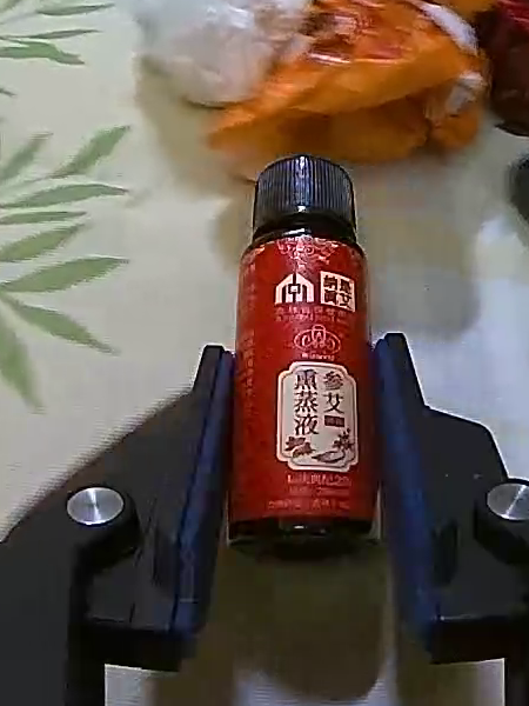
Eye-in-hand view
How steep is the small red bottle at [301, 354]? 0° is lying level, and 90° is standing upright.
3°

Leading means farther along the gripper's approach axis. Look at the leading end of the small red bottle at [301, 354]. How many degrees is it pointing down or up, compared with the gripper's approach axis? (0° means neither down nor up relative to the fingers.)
38° up

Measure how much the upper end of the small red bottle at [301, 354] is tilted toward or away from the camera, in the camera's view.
25° away from the camera

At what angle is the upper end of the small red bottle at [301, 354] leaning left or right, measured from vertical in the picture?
0°

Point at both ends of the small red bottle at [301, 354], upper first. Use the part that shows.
[301, 154] and [300, 553]

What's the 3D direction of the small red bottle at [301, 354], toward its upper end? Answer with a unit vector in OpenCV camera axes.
x=0.03, y=-0.92, z=0.40

